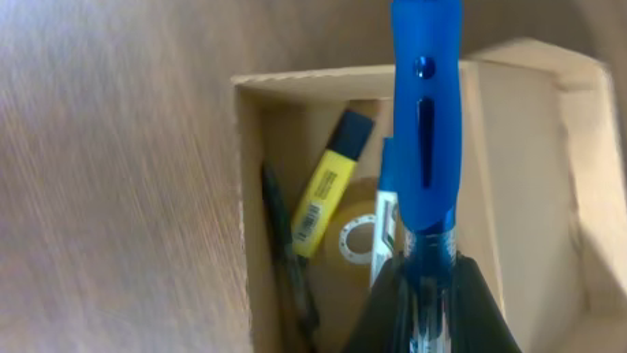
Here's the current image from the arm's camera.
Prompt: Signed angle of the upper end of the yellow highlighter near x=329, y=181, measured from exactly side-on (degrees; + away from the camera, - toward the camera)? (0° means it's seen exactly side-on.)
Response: -1

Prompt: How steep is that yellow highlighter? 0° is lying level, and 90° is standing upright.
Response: 1 deg.

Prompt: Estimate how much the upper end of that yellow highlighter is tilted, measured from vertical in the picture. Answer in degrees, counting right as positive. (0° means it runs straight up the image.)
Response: 26

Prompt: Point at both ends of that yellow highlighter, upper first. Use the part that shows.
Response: x=361, y=114 and x=294, y=253

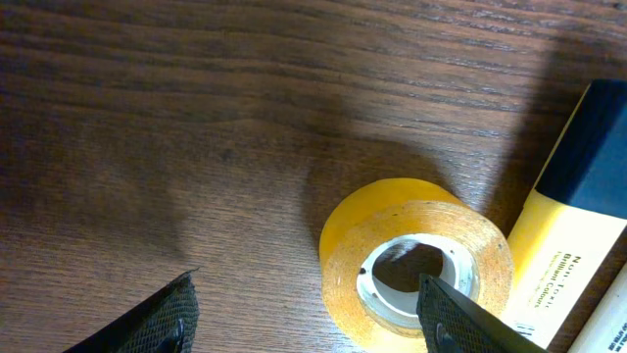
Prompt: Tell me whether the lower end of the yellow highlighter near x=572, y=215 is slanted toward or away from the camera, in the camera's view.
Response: Away.

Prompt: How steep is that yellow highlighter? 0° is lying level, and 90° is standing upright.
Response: 2 deg.

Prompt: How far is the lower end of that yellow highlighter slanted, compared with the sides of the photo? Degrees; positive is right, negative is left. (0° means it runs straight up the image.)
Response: -20

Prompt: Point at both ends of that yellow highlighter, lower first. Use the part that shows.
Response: x=528, y=340 and x=620, y=80

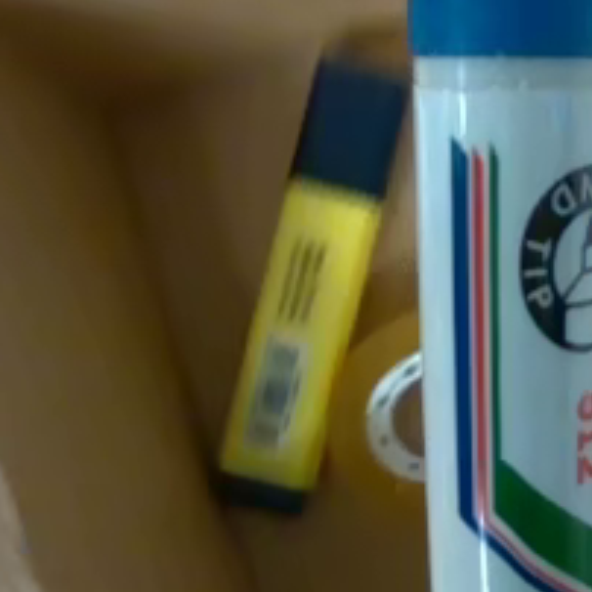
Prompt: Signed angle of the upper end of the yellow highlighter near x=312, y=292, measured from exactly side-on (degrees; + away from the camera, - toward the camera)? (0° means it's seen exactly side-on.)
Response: 0

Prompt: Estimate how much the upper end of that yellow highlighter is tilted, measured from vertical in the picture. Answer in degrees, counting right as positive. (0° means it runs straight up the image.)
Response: 14

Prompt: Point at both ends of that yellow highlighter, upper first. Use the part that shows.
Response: x=369, y=70 and x=259, y=507

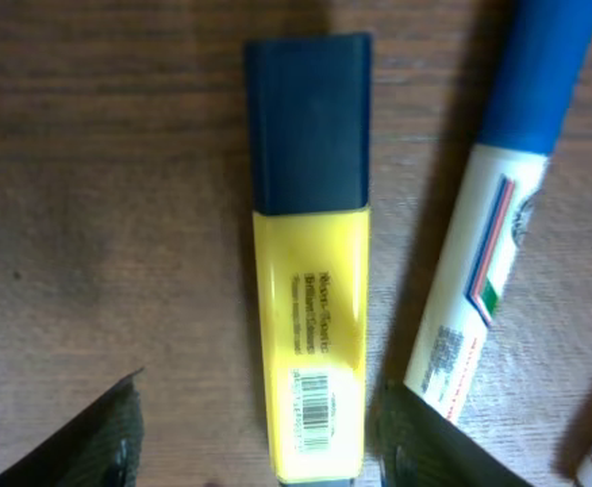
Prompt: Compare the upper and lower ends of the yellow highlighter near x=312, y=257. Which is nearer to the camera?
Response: Upper.

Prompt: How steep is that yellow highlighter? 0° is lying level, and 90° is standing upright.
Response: 2 deg.

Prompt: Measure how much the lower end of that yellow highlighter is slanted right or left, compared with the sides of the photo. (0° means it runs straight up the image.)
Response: Right by 1 deg.

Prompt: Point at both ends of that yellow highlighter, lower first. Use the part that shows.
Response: x=315, y=485 and x=309, y=37

